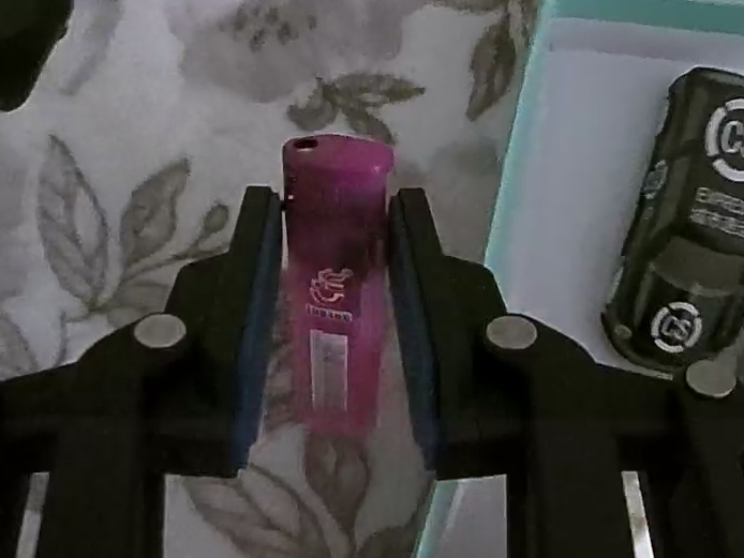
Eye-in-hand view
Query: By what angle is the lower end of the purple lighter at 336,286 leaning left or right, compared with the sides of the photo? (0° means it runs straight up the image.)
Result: Right by 1 degree.
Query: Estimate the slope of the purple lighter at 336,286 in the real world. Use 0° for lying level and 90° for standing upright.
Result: 23 degrees.
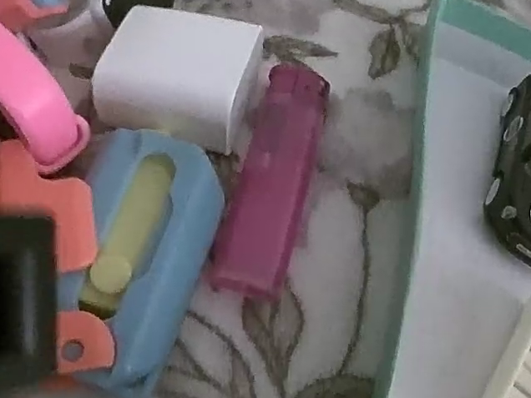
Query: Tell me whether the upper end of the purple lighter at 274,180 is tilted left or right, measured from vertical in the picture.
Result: Right.
